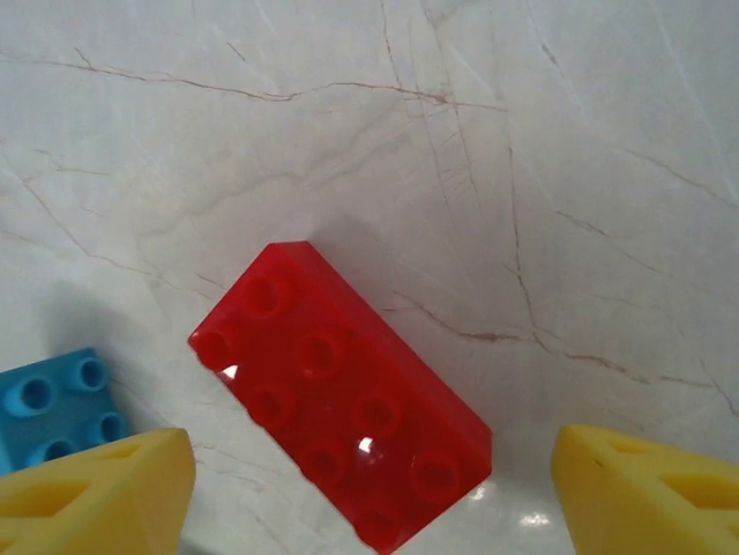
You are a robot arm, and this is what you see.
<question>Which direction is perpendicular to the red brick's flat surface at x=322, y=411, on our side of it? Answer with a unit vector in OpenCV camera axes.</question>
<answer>x=-0.23, y=0.08, z=-0.97</answer>
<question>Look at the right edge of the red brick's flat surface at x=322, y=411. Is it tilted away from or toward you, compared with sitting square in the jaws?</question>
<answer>toward</answer>
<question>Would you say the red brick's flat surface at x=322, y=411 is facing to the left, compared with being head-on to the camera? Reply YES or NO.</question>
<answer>YES</answer>
